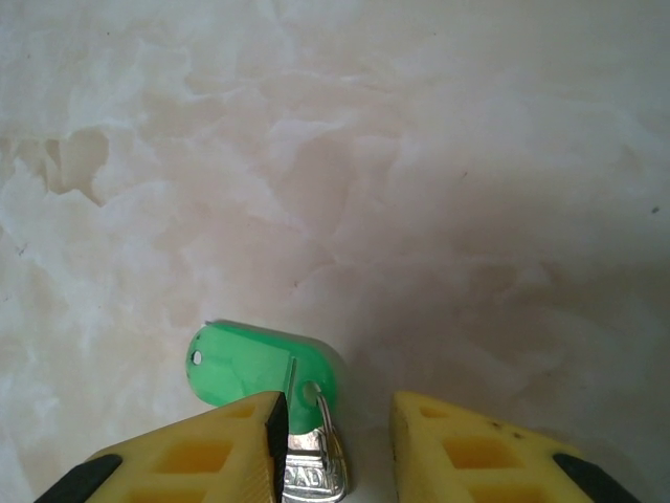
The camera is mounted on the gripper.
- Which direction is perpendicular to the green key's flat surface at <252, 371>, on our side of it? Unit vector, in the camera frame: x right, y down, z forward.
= (-0.47, -0.10, -0.88)
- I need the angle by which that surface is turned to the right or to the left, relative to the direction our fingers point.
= To the left by 32°
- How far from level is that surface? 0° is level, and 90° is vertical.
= 3°
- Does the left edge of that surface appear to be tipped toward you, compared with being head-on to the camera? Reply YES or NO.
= NO
